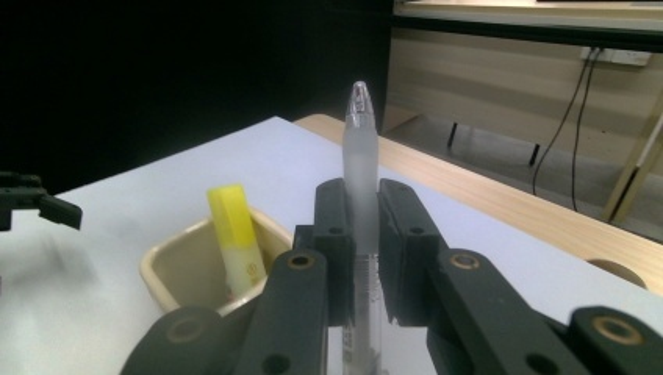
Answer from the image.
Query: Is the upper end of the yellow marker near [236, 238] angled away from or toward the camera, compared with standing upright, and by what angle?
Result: 32° away.
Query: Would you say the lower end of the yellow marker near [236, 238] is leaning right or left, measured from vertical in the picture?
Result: Right.
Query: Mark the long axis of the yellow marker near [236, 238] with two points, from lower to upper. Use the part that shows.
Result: [250, 291] and [224, 186]
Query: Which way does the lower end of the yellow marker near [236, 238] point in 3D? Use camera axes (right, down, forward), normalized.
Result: x=0.23, y=0.97, z=0.05
